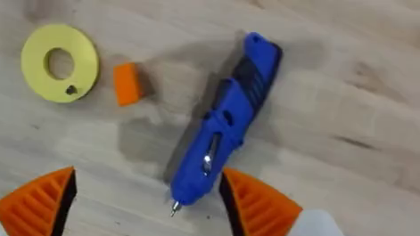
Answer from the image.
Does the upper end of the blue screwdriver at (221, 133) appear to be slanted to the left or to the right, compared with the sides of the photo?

Right

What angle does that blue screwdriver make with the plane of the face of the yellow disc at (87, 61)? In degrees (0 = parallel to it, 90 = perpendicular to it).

2°

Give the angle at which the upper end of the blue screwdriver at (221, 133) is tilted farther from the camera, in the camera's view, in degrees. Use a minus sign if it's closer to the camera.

-4

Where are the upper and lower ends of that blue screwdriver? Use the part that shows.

(276, 41) and (172, 216)

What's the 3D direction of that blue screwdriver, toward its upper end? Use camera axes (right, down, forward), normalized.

(0.49, -0.87, -0.04)

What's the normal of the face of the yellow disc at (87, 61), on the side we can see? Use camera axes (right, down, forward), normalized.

(0.14, 0.16, -0.98)

